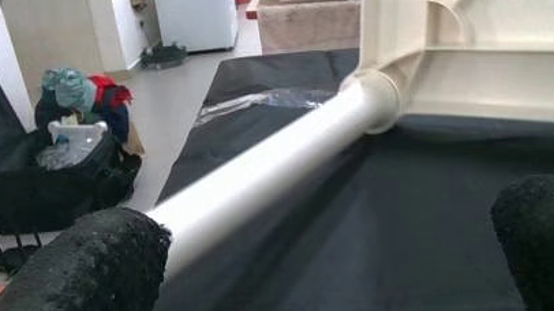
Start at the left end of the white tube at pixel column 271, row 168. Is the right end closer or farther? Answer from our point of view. Farther
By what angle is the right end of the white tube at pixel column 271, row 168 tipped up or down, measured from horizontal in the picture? Up by 34°
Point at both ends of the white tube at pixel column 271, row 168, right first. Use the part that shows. column 393, row 85 and column 147, row 251
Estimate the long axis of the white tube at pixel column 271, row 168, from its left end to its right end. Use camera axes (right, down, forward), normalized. (0.59, -0.39, 0.71)
